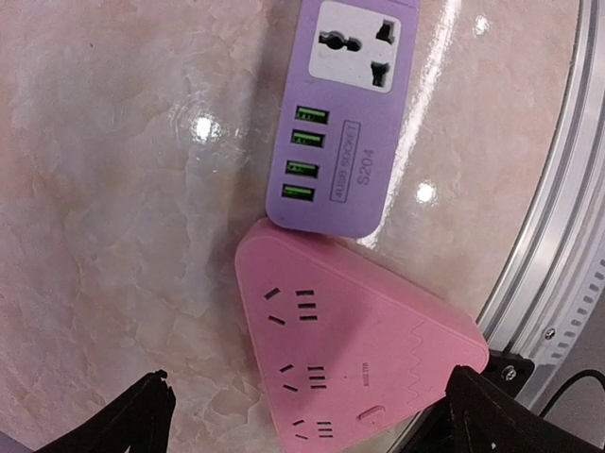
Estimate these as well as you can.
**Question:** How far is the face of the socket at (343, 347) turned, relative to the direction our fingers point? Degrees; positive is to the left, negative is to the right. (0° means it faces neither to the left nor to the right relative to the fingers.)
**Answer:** 5

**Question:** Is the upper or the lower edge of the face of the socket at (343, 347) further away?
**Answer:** Lower

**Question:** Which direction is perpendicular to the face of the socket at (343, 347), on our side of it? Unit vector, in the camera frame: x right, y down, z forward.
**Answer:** [-0.09, 0.27, -0.96]

